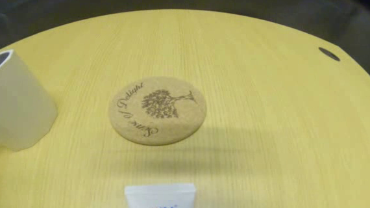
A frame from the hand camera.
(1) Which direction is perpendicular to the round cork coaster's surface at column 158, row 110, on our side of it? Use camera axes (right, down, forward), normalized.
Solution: (0.05, -0.66, -0.75)
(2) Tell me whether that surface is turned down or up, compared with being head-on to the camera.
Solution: Up
